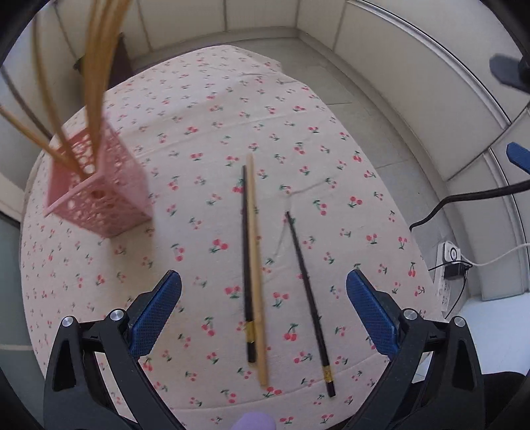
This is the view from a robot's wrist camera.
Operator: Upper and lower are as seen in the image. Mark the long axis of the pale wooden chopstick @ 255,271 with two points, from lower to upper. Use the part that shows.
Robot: 264,386 and 249,153
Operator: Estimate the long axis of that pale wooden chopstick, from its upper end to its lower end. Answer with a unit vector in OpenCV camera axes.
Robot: (0.07, 0.94, -0.35)
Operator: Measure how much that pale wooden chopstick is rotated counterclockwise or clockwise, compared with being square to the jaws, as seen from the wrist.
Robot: counterclockwise by 5 deg
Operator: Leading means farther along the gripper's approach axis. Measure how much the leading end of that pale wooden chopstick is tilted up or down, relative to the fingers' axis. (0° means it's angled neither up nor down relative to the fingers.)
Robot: up by 55 deg
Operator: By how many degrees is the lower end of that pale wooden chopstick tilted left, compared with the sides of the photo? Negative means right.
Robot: -4
